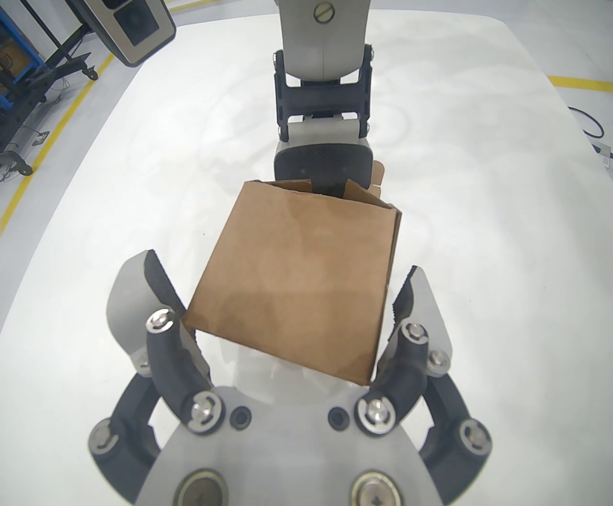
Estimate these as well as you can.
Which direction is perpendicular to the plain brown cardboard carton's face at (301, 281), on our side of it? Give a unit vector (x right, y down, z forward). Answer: [-0.01, -0.36, -0.93]
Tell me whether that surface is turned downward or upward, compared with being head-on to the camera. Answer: Up.
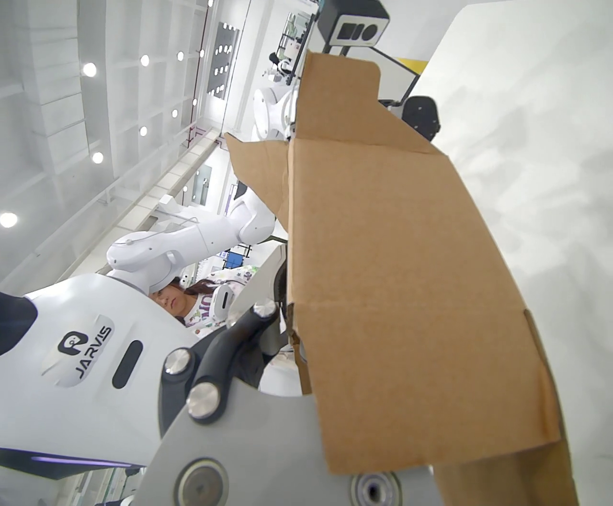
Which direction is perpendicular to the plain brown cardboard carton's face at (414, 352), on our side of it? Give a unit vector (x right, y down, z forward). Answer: [0.03, -0.42, -0.91]
